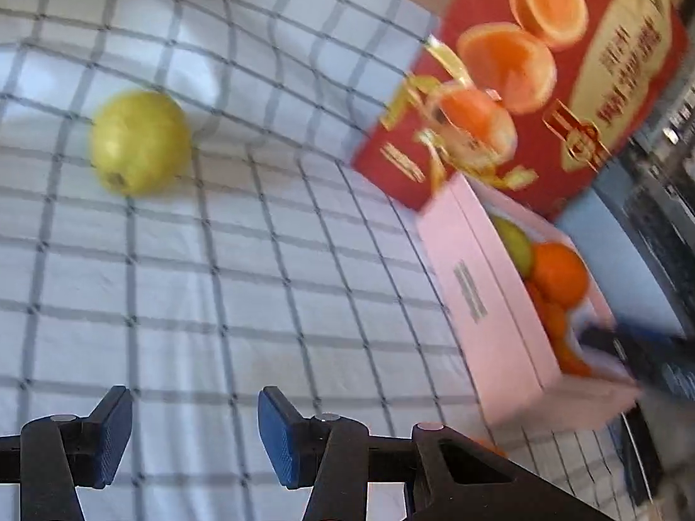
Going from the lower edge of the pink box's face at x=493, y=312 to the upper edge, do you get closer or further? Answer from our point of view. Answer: Further.
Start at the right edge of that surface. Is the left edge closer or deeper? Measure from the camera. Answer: Deeper.
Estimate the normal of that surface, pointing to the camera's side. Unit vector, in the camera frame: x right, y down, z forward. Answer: [-0.79, -0.24, -0.56]
